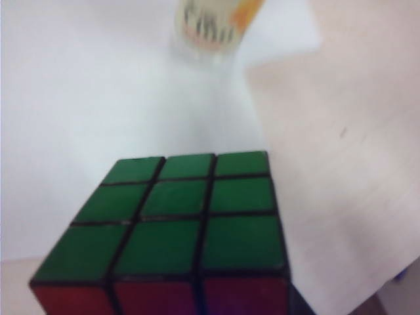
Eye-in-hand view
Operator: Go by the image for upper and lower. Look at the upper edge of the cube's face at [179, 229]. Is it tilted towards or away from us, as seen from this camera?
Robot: Away
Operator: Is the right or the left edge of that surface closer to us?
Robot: Right
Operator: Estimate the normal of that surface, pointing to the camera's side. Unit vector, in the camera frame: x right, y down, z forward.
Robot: (-0.15, -0.88, -0.44)
